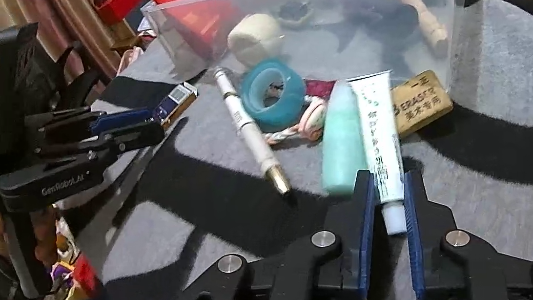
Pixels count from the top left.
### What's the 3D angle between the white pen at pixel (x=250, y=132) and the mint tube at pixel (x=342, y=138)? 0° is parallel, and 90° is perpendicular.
38°

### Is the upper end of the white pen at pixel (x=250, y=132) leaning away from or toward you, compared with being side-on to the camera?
away from me

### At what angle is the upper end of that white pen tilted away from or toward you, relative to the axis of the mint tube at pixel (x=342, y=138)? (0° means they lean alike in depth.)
22° away from me

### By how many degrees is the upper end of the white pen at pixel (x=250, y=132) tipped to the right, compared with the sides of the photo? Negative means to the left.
-30

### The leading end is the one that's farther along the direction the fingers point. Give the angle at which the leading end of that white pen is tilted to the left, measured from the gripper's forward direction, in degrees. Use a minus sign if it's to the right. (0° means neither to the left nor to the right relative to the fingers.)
42

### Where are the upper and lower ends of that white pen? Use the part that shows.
(x=216, y=69) and (x=287, y=194)

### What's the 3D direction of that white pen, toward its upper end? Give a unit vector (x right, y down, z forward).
[-0.37, -0.59, 0.72]

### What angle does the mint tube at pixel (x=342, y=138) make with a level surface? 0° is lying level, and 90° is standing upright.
7°

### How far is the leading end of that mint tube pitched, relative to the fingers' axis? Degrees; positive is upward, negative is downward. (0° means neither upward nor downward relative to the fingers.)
39

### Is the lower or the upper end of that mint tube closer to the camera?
the lower end

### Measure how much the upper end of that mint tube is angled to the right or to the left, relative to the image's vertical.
0°

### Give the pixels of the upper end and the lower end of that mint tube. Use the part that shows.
(x=343, y=80) and (x=343, y=195)

